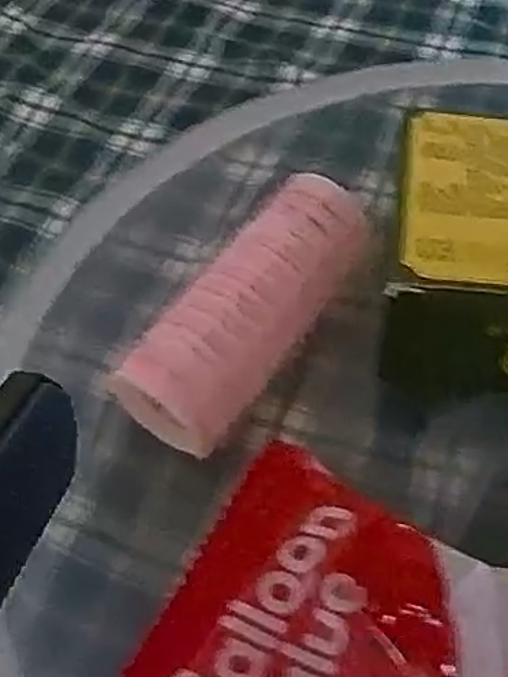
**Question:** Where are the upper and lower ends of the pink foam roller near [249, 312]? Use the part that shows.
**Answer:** [346, 190] and [152, 434]

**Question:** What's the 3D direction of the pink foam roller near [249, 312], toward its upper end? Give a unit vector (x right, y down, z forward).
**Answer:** (0.56, -0.72, 0.42)

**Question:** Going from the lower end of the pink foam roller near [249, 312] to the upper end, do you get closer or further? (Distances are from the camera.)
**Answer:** Further.

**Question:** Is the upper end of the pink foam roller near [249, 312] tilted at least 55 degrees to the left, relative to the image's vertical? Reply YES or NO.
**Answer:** NO

